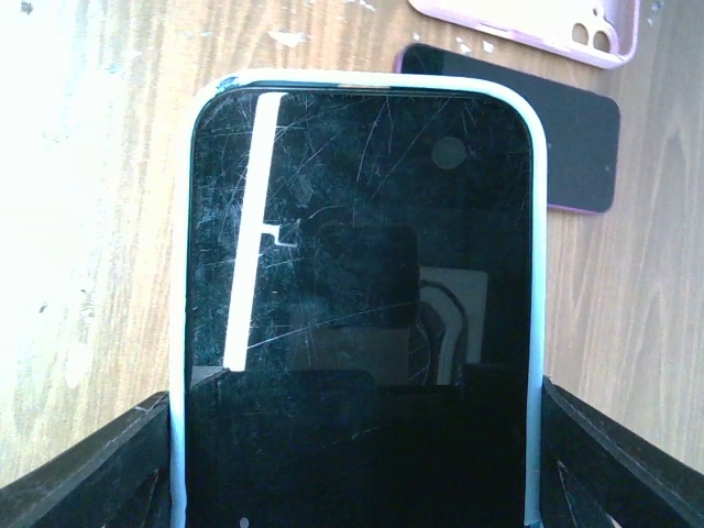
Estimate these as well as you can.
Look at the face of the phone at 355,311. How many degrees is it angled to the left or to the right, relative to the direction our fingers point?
3 deg right
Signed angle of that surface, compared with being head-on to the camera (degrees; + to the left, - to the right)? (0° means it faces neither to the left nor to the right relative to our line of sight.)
-3
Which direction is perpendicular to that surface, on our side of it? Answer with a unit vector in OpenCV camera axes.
(0.04, -0.03, -1.00)
